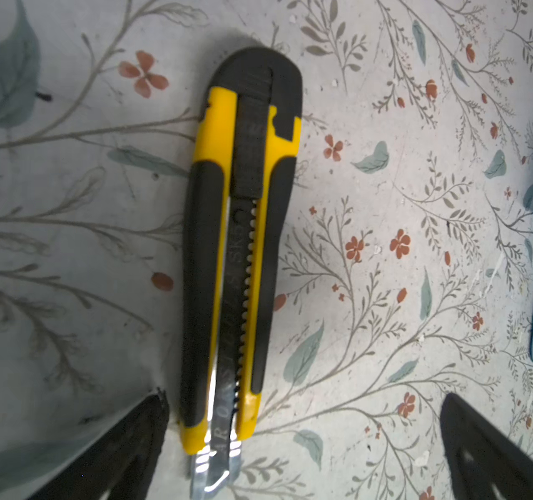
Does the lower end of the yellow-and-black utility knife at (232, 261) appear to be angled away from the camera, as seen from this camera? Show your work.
Ends: lower (210, 497); upper (253, 44)
Axis, upper to lower (right, down, forward): (-0.11, 0.99, 0.08)
Result: Yep.
